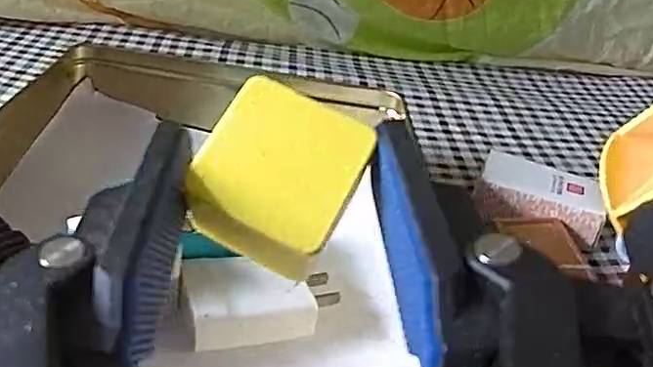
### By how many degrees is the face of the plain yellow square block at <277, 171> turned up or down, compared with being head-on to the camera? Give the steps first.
Normal (right, down, forward): [0.08, -0.32, -0.94]
Result: 20° up

